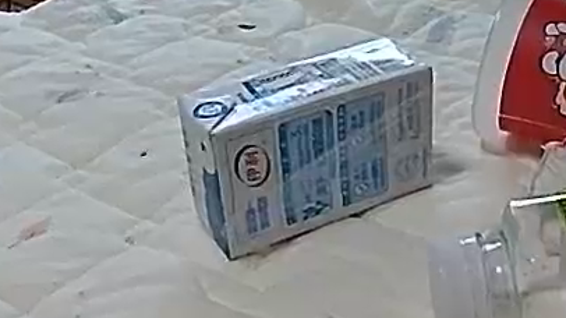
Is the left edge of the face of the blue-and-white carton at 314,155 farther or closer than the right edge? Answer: Closer.
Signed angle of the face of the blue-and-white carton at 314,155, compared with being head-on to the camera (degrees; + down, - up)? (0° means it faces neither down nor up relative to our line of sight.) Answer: 28
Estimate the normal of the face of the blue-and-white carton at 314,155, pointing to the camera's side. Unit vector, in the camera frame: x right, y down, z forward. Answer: [0.43, 0.43, -0.80]
